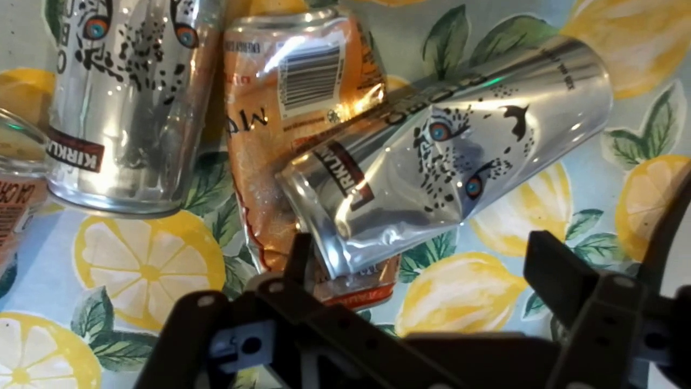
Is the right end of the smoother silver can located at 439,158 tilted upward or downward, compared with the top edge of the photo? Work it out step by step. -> Ends: right 604,68; left 305,231
Result: upward
